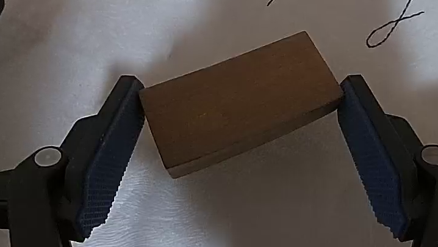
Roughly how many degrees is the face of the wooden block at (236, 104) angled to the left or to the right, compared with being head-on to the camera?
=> 2° to the left
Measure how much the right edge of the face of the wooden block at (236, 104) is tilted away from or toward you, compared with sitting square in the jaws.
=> 1° toward me
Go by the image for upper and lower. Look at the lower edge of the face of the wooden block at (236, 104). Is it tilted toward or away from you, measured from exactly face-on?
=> toward me
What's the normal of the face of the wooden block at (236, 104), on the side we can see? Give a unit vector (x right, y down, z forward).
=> [-0.08, -0.34, -0.94]
